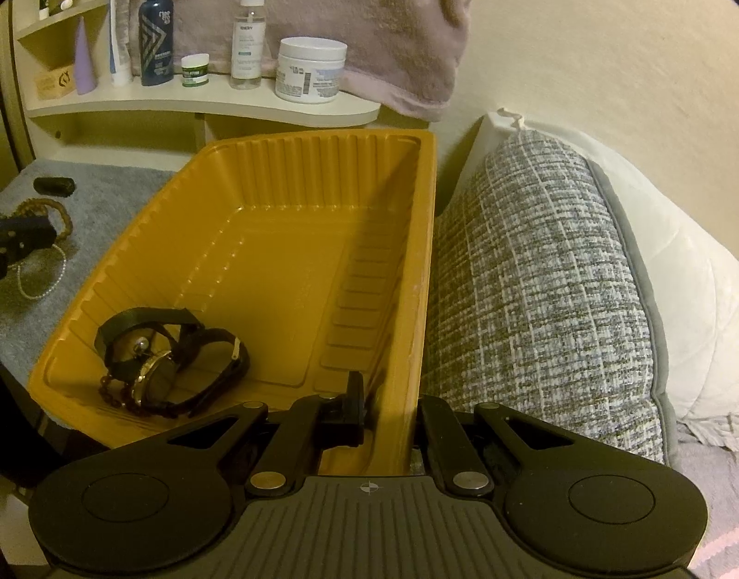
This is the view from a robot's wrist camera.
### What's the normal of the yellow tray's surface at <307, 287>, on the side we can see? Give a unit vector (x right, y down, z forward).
(-0.05, -0.65, -0.76)

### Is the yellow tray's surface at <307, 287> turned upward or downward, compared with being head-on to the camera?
upward

